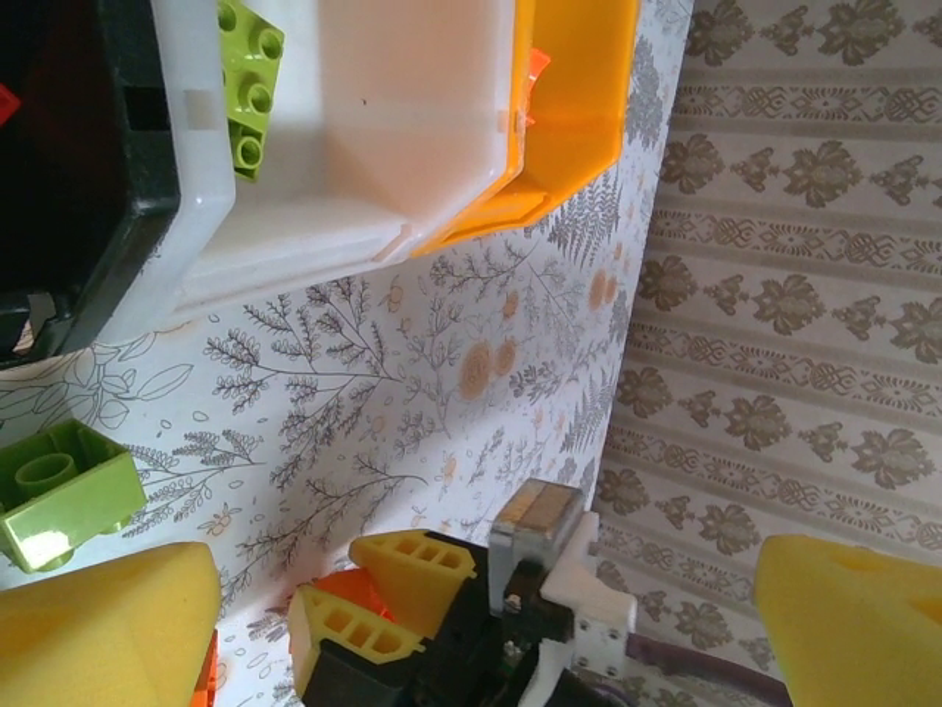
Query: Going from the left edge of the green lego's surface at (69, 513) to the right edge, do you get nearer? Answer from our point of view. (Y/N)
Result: N
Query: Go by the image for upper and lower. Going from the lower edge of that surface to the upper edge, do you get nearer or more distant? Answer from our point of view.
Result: nearer
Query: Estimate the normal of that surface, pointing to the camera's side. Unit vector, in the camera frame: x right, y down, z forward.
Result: [0.83, 0.25, -0.49]
